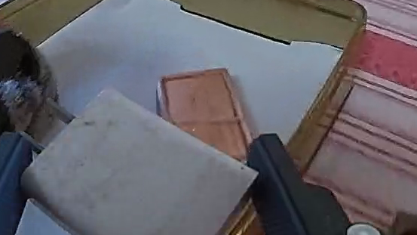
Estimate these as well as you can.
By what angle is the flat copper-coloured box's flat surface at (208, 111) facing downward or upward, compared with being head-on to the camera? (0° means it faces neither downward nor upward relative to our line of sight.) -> 47° up
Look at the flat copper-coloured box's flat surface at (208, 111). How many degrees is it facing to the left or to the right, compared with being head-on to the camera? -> 1° right
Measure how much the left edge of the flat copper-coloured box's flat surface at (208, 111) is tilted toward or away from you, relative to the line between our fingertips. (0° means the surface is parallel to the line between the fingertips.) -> 5° away
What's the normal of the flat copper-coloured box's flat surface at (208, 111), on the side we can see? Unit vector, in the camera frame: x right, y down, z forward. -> [0.01, -0.72, -0.70]
